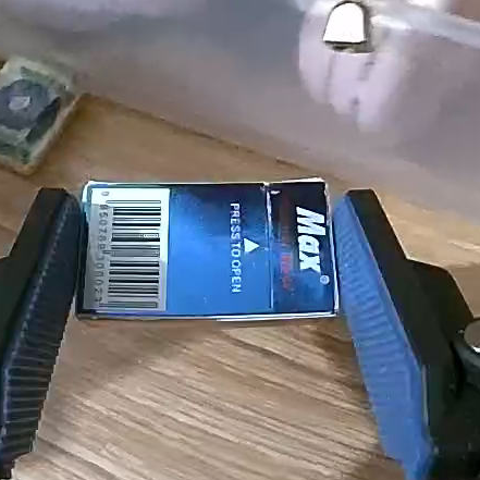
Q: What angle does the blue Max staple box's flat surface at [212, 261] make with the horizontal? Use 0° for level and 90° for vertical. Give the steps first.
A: Normal (right, down, forward): [0.09, -0.32, -0.94]
Up: [0.00, -0.48, -0.88]
Result: 11°
